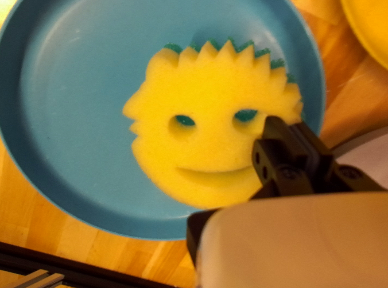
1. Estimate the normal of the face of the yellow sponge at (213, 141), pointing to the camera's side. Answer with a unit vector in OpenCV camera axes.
x=-0.04, y=0.45, z=-0.89
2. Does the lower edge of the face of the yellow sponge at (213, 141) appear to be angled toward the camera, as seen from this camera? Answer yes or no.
No
